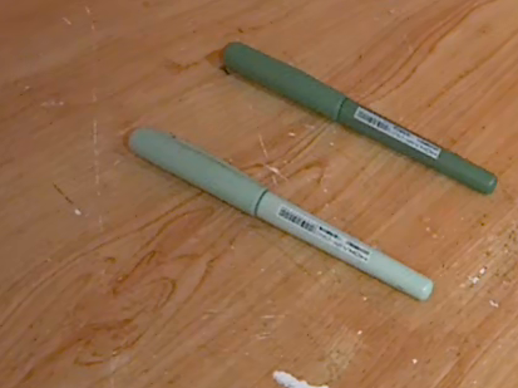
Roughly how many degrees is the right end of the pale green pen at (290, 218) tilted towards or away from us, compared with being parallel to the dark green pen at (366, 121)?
0 deg
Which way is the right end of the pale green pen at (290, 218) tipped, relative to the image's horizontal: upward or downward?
Downward
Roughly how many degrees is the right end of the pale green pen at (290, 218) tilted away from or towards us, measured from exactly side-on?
Towards us by 12 deg
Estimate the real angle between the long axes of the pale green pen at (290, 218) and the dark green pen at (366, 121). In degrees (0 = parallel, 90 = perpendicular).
2 deg
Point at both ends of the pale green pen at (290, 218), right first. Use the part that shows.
(431, 293) and (132, 134)
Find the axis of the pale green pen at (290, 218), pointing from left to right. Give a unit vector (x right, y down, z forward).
(0.87, 0.44, -0.24)
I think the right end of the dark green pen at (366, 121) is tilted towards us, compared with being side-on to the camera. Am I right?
Yes
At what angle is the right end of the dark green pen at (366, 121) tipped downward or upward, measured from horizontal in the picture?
Downward by 27 deg
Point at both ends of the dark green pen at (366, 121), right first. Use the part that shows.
(495, 187) and (223, 48)
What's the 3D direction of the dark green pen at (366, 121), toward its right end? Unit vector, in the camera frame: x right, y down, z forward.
(0.88, 0.41, -0.25)
